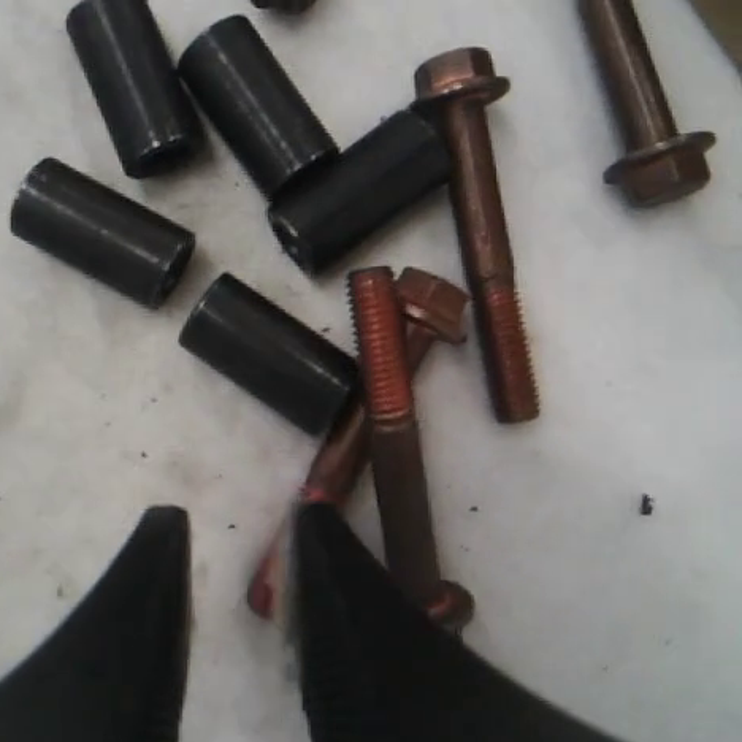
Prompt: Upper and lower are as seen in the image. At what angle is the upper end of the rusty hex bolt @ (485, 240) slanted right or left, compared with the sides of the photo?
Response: left by 9 degrees

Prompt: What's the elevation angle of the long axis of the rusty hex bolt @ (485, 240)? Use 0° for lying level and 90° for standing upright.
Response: 4 degrees

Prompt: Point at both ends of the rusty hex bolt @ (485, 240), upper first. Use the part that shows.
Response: (456, 50) and (515, 422)

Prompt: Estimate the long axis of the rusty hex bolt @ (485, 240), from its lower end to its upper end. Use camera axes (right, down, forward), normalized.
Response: x=-0.15, y=-0.99, z=-0.06

